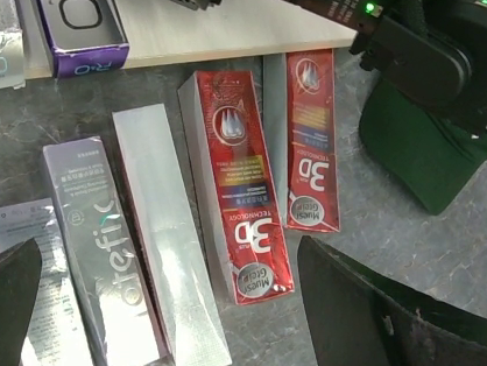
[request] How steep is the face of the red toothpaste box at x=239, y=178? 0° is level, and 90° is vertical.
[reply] 3°
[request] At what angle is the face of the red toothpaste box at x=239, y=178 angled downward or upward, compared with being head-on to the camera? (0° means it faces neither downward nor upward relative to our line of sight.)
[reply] 13° upward
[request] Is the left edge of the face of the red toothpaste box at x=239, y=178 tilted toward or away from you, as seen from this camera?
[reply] Toward me
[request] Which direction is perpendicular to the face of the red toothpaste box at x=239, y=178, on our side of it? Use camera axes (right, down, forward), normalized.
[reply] x=0.47, y=-0.19, z=-0.86
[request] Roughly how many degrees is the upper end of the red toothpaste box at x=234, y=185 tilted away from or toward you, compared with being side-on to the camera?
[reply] 8° away from me
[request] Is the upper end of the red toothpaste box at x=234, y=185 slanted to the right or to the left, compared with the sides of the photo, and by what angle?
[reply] 9° to the left
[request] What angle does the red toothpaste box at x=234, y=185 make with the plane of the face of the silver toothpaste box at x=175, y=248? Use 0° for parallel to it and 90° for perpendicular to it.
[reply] 1°
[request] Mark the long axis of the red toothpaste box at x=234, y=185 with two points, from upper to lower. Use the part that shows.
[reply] x=215, y=68 and x=253, y=302
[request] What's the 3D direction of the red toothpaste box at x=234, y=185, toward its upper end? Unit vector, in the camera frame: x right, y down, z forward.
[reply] x=-0.16, y=-0.98, z=0.13
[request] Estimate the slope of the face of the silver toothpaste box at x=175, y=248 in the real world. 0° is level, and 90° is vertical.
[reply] 12°
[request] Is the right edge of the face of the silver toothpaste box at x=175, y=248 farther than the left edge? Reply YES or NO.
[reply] YES
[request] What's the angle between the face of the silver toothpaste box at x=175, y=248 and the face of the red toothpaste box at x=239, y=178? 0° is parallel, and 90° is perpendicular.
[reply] 10°
